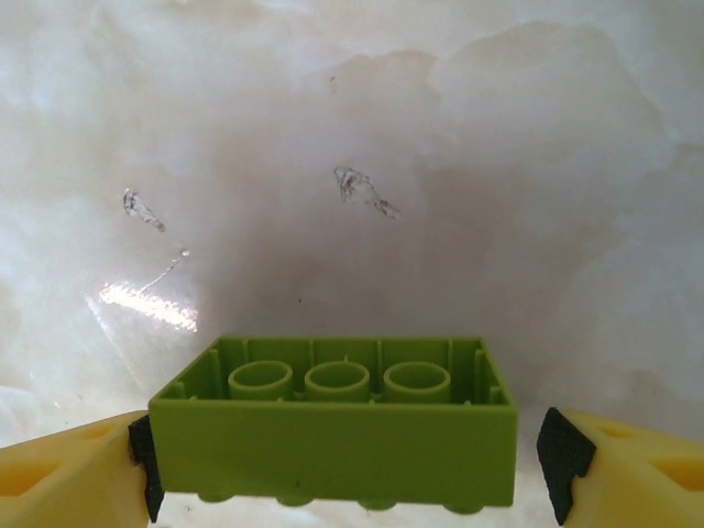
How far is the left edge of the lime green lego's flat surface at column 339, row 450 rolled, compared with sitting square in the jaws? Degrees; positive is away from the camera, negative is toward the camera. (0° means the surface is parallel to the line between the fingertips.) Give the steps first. Normal (right, down, forward): [-0.10, 0.19, -0.98]
Line between the fingertips: [1.00, 0.00, 0.00]
Result: 6
